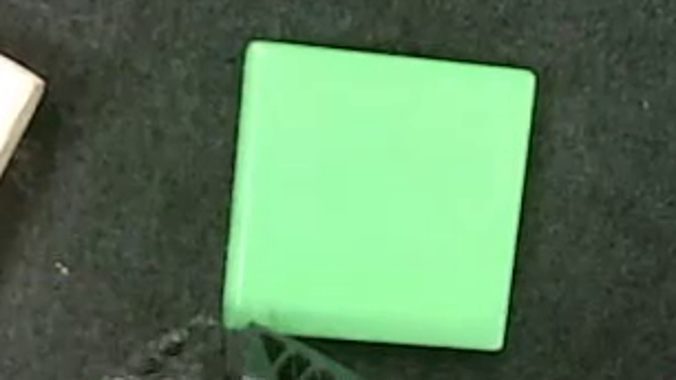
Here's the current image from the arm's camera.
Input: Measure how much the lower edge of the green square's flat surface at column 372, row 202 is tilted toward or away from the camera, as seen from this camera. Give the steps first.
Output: Normal (right, down, forward): [0.13, 0.08, -0.99]
Result: away by 5 deg
